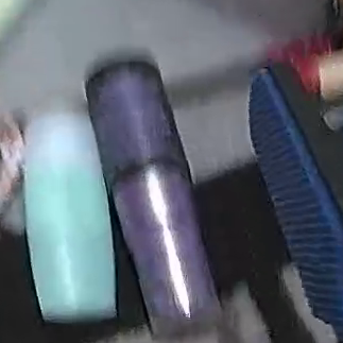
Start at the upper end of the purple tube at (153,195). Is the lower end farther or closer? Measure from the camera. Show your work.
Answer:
Ends: lower (190,326); upper (117,62)
Axis, upper to lower (right, down, forward): [0.26, 0.90, -0.35]
Result: Closer.
